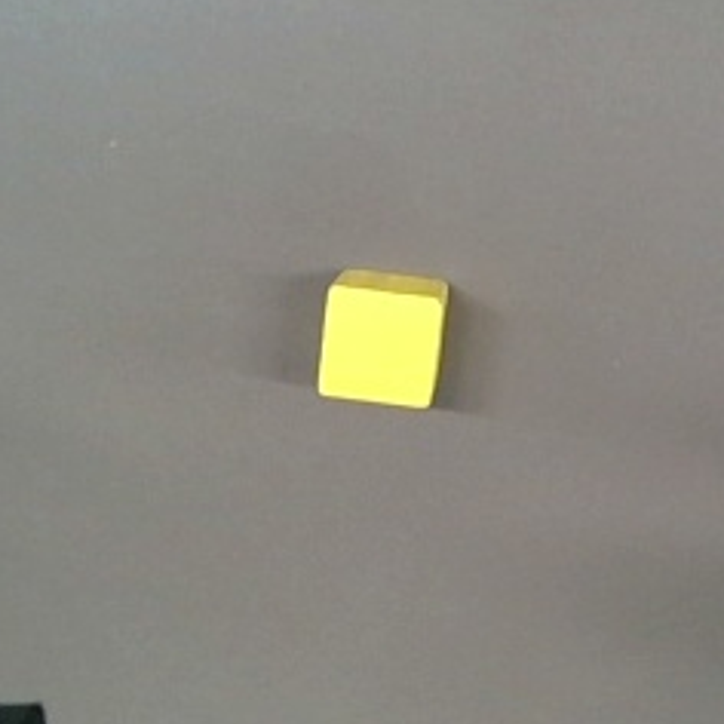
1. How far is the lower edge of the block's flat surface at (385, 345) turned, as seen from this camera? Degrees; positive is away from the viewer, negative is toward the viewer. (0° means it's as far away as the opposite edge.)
12
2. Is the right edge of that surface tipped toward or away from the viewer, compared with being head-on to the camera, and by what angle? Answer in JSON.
{"direction": "toward", "degrees": 4}
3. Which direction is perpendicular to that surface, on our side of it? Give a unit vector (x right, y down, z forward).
x=-0.08, y=0.22, z=-0.97
